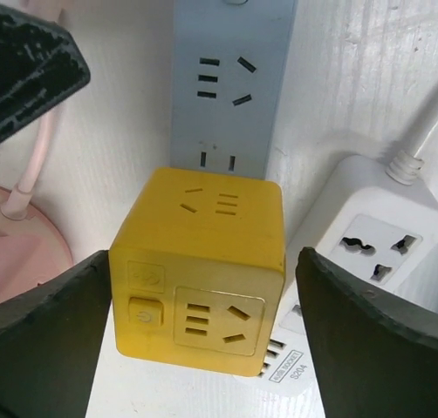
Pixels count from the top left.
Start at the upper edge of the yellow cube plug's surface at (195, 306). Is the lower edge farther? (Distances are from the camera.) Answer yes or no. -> yes
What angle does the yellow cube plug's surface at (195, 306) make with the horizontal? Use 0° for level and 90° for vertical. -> 7 degrees
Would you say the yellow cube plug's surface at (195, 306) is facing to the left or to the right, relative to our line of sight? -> left
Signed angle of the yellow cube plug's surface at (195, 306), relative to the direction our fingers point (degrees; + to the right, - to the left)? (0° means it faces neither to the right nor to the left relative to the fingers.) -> -8
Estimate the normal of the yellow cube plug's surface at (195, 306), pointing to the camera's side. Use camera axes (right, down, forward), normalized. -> [-0.09, 0.42, -0.90]
